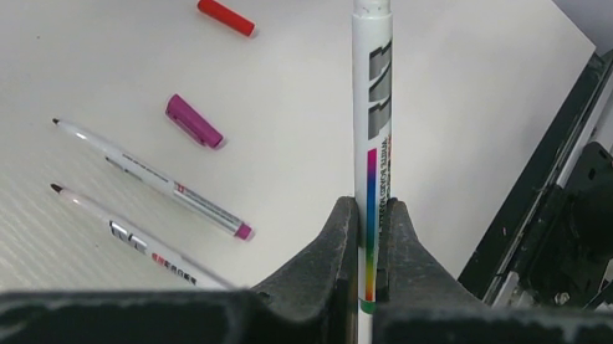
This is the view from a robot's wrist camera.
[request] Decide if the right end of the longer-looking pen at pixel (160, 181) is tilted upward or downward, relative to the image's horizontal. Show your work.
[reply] Ends: right (252, 236); left (54, 117)
Result: down
